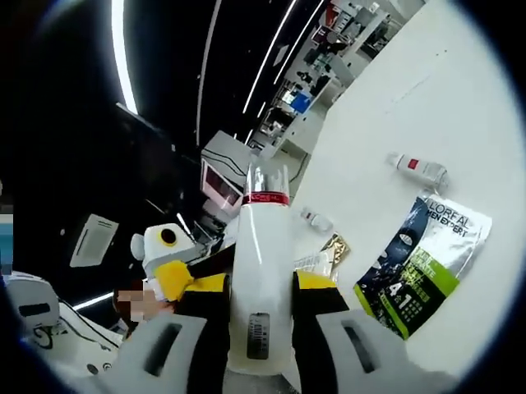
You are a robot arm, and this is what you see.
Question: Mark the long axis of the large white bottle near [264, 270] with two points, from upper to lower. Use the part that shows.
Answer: [266, 162] and [260, 374]

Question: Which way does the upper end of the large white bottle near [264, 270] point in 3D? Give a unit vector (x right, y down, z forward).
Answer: (0.02, -0.85, 0.53)

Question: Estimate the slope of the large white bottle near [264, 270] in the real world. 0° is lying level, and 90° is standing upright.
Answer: 21 degrees.

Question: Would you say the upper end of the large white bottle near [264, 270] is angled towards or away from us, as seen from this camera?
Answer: Away.

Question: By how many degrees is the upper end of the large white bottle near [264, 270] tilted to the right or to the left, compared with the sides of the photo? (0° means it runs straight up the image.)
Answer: Right by 2 degrees.

